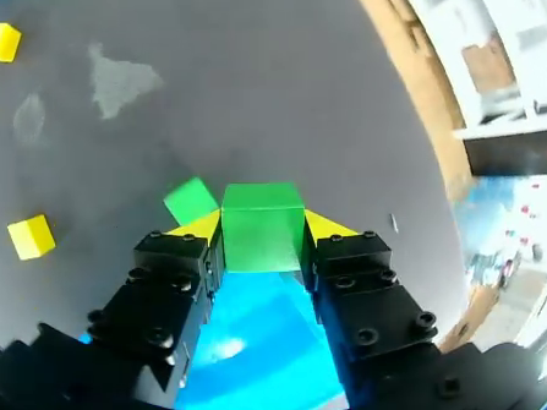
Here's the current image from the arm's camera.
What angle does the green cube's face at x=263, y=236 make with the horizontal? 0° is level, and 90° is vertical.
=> 13°.
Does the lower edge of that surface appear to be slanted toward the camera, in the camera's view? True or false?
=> False.
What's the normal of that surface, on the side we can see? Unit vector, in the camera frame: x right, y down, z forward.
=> x=0.03, y=0.29, z=-0.96
